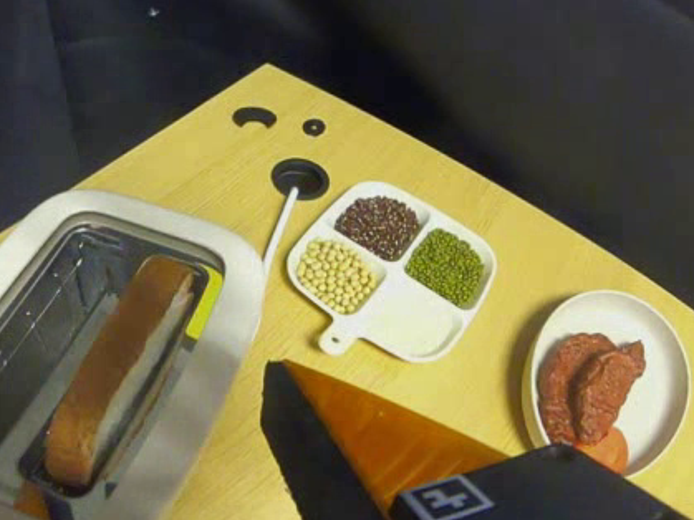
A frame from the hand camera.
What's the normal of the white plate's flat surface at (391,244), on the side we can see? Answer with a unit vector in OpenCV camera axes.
[0.27, -0.55, -0.79]

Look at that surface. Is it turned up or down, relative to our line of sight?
Up

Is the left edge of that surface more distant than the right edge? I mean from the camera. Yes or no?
No

